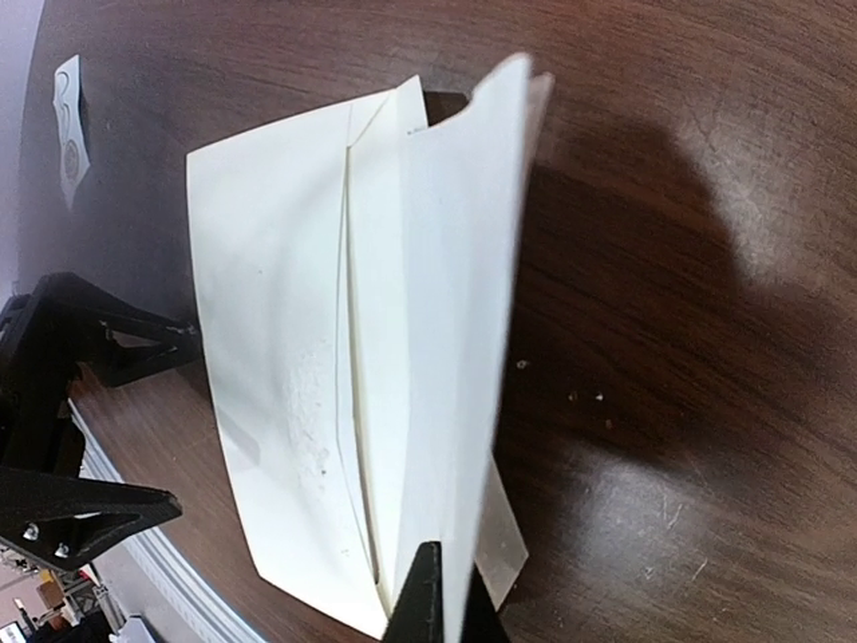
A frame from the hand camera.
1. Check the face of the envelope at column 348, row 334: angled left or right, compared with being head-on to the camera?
left
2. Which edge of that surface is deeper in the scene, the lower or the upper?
lower
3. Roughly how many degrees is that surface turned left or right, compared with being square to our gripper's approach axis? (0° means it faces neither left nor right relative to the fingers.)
30 degrees left
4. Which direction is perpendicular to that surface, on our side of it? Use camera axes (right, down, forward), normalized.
[-0.51, 0.19, -0.84]
